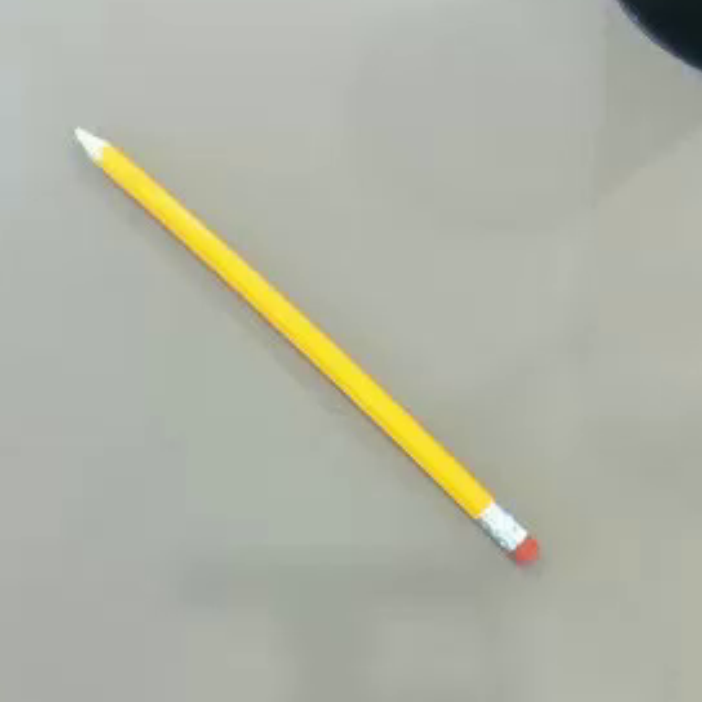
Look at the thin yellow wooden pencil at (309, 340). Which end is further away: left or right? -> Left
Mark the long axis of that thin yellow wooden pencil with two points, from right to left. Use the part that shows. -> (533, 560) and (73, 132)
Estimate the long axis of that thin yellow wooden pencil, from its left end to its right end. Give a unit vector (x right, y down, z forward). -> x=0.71, y=0.67, z=-0.22
